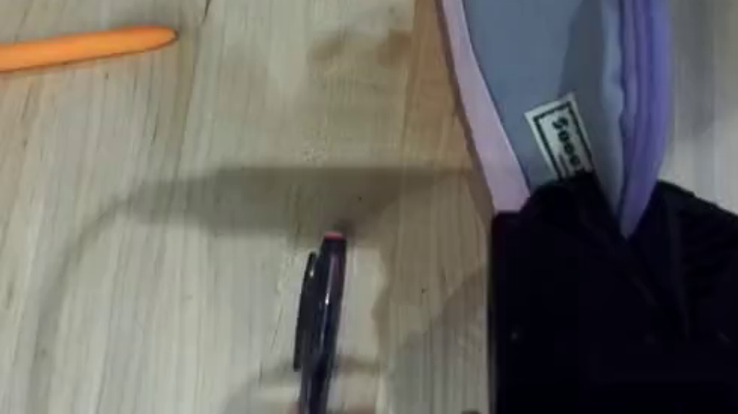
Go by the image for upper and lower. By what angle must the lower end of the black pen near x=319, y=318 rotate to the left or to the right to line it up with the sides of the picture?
turn it 6 deg to the right
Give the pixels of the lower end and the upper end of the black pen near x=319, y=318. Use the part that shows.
x=309, y=413 and x=328, y=231
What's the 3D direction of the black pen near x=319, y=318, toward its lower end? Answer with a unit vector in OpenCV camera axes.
x=-0.08, y=1.00, z=-0.02
